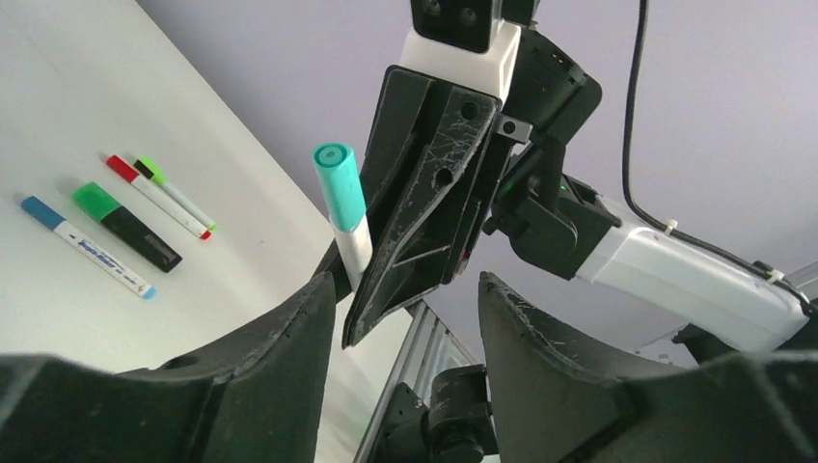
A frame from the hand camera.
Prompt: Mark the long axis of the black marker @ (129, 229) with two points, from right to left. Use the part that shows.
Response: (173, 267) and (80, 187)

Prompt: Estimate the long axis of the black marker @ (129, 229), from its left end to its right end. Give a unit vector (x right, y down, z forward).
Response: [0.64, 0.71, 0.28]

